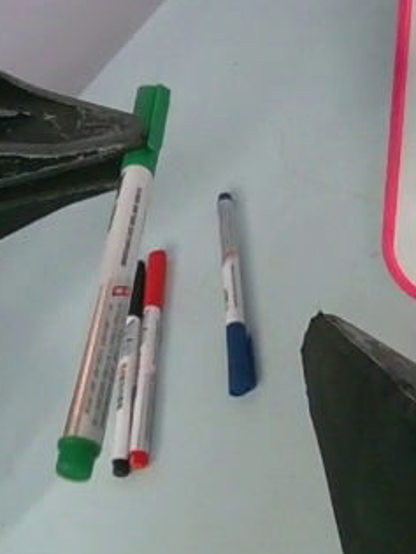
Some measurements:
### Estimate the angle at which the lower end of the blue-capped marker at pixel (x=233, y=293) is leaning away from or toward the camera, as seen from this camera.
toward by 39°

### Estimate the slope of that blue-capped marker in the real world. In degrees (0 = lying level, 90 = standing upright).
1°

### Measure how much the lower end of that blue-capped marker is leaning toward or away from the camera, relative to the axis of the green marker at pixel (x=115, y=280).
0°

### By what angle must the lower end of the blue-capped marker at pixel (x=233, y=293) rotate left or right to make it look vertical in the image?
turn it left by 6°

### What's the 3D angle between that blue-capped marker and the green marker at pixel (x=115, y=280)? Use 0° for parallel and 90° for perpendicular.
8°

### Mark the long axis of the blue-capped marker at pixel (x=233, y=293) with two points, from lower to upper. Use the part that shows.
(x=243, y=395) and (x=223, y=193)

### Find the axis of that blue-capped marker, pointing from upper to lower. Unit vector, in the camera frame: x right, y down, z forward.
(0.05, 0.77, -0.63)

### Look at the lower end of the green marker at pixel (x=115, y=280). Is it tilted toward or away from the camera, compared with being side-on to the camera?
toward

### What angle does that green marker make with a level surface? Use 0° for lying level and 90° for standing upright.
5°

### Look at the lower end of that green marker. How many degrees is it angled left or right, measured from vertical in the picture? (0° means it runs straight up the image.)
left by 12°

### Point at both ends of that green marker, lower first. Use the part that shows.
(x=73, y=480) and (x=157, y=85)

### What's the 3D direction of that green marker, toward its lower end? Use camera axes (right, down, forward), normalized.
(-0.09, 0.78, -0.63)

